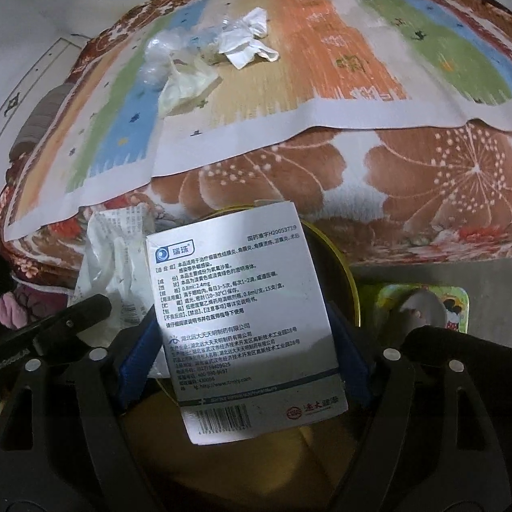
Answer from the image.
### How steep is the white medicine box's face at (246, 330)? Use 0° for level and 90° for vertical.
18 degrees

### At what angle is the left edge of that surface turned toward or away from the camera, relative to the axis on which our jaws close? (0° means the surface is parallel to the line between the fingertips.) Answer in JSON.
{"direction": "away", "degrees": 4}

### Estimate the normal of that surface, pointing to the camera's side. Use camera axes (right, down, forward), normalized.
(-0.01, -0.22, -0.98)

